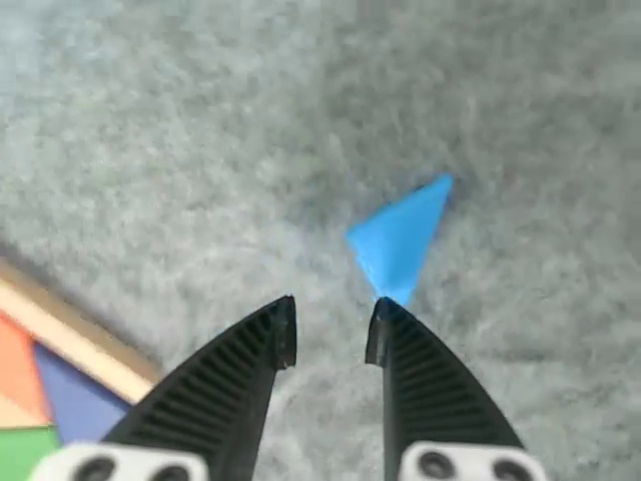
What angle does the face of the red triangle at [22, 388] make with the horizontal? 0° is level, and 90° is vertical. 8 deg
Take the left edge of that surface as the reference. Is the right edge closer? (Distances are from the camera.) yes
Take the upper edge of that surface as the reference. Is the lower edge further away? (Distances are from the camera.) yes
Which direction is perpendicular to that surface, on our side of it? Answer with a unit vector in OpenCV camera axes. (-0.24, 0.21, -0.95)
